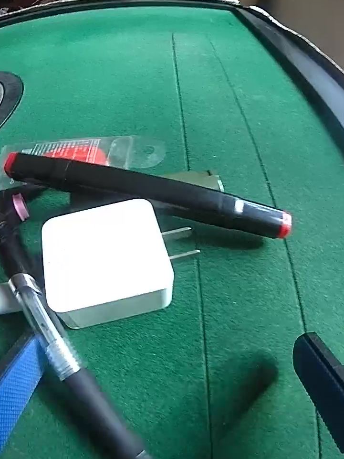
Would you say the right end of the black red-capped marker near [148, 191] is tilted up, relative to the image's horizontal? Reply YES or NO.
NO
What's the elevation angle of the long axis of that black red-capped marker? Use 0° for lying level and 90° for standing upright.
9 deg
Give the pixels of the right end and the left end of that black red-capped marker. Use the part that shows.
[290, 230] and [5, 160]
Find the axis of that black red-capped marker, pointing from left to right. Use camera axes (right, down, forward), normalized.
(0.97, 0.24, 0.08)
